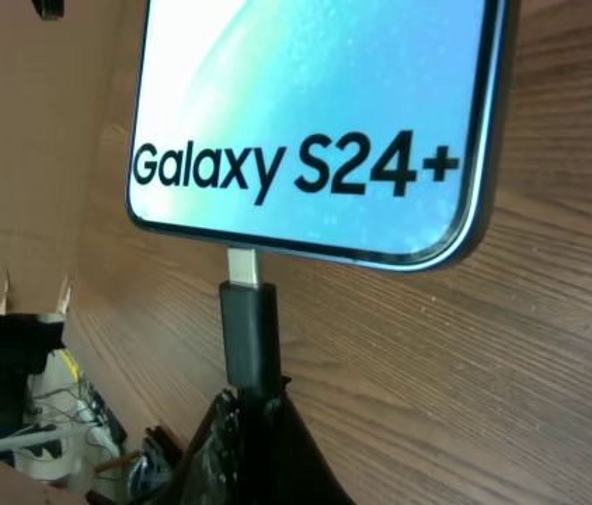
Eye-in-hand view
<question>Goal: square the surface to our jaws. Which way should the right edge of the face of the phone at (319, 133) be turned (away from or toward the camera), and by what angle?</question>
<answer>Turn it away from the camera by 38 degrees.</answer>
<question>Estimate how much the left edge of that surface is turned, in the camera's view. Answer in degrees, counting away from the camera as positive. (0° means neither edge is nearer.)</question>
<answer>34</answer>
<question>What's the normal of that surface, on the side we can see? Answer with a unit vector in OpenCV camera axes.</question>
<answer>(-0.57, -0.06, -0.82)</answer>
